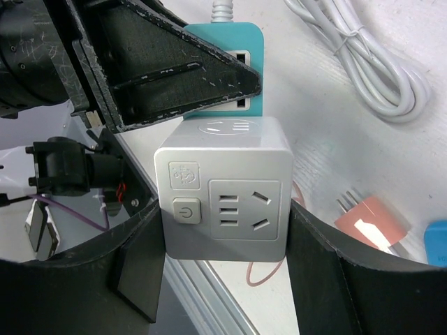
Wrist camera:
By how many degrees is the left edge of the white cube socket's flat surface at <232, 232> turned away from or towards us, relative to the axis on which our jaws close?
Away by 4°.

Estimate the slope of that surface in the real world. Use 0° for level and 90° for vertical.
38°.

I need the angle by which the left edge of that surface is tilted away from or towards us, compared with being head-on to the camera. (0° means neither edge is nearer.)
Away by 4°.

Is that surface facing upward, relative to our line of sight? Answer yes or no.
No.

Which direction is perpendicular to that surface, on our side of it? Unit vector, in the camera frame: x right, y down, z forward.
[-0.09, 0.32, -0.94]

